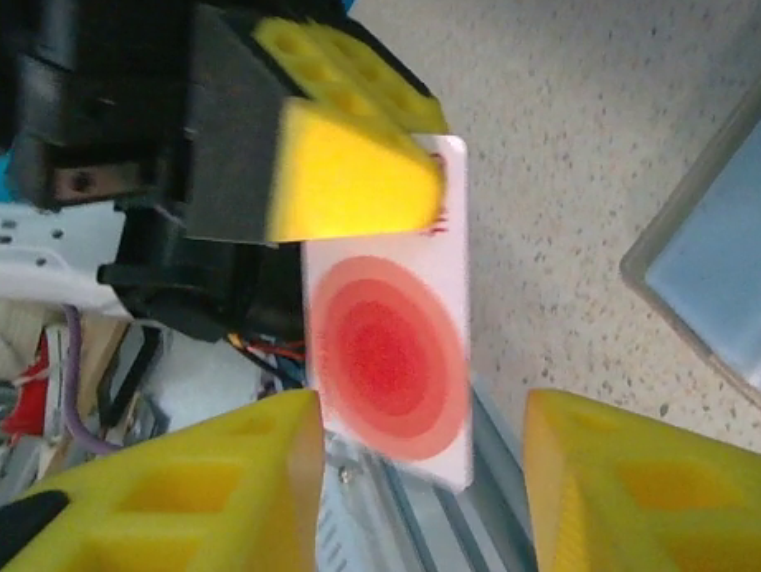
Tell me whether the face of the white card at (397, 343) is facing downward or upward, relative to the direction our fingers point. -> upward
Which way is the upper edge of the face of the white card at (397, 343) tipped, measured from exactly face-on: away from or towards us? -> towards us
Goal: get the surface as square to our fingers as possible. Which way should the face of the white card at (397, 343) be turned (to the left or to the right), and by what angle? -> turn it to the right by 40°
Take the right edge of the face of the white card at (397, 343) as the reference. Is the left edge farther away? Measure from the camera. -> yes
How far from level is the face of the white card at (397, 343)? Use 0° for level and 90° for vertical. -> 30°
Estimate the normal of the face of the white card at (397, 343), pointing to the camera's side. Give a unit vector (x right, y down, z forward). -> (-0.66, 0.23, -0.71)
